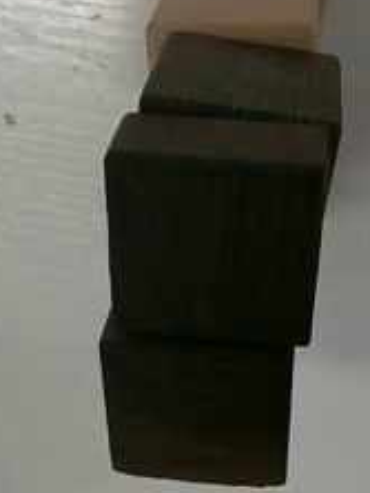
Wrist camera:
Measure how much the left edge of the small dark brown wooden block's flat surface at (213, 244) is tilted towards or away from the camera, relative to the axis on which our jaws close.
Away by 6°.

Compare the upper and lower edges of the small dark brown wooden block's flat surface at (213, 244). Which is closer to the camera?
Upper.

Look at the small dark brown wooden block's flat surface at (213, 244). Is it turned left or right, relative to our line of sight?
Left.

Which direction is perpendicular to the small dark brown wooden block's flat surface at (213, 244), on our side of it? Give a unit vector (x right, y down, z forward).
(-0.15, 0.50, -0.85)

